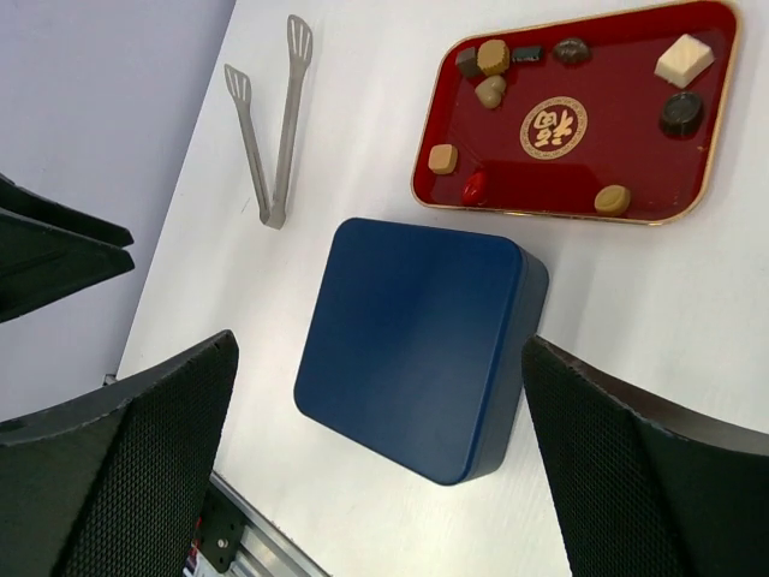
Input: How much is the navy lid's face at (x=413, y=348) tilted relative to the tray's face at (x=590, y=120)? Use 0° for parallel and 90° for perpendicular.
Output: 0 deg
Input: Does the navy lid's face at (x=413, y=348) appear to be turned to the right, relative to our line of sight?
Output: no
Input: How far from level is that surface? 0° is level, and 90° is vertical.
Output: 1 deg
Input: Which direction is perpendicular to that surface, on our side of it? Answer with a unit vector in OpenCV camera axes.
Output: x=-0.58, y=-0.18, z=-0.79
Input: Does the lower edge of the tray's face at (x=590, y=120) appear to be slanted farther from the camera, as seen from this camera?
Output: no
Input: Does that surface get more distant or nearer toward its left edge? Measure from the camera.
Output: more distant
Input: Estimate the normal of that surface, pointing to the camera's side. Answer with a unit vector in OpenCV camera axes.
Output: x=-0.58, y=-0.17, z=-0.79
